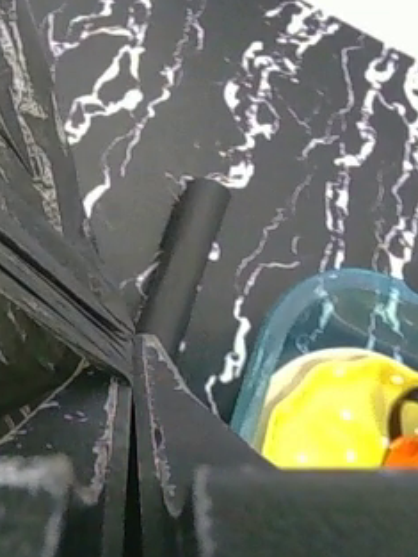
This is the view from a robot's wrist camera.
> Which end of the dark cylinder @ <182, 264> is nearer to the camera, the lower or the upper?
The lower end
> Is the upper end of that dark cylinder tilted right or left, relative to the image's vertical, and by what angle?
Right by 18 degrees
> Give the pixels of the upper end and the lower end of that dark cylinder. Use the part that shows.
<209, 179> and <154, 349>
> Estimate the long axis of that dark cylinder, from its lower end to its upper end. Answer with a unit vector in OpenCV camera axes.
(0.26, -0.87, 0.42)
